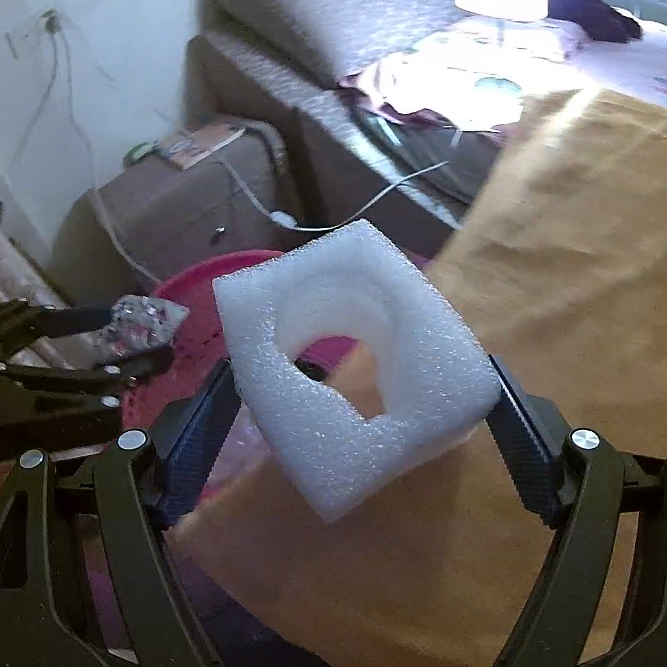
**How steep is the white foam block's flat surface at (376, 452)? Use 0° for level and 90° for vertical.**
9°

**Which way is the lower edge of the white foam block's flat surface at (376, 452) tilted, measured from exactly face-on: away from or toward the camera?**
Toward

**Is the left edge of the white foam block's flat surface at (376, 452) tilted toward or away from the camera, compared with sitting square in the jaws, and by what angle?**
Away by 2°

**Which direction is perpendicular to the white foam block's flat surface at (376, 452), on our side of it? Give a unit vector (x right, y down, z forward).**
x=-0.09, y=-0.51, z=-0.86

